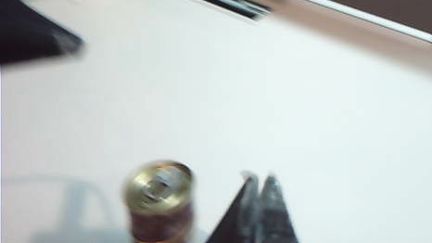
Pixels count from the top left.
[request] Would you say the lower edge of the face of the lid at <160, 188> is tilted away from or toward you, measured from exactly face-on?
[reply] toward
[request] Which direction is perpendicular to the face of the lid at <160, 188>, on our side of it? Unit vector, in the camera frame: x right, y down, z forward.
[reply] x=0.02, y=-0.74, z=-0.68
